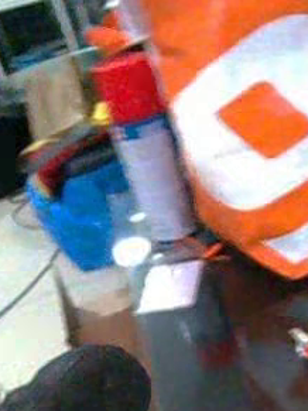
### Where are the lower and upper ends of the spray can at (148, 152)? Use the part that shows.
(177, 239) and (117, 55)

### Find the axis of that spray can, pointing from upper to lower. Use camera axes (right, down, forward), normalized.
(0.27, 0.84, 0.47)

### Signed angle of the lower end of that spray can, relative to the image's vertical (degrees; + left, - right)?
-18

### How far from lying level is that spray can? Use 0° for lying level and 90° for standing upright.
88°

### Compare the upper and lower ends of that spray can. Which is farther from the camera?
lower

